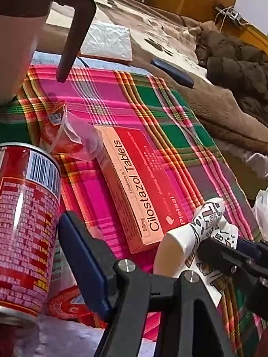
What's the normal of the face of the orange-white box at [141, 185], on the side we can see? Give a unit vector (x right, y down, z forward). (0.54, -0.59, -0.60)
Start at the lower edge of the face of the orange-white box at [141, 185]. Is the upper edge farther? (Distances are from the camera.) yes
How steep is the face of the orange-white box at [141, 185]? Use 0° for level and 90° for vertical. 2 degrees
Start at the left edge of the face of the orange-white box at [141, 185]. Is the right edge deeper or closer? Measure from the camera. deeper
